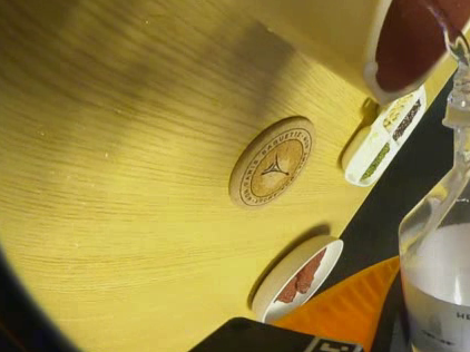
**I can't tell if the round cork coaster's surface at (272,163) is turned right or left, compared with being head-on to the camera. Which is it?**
Right.

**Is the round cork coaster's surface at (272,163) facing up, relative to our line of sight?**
No.

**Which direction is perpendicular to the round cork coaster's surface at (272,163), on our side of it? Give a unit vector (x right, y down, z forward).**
(0.67, 0.47, -0.57)

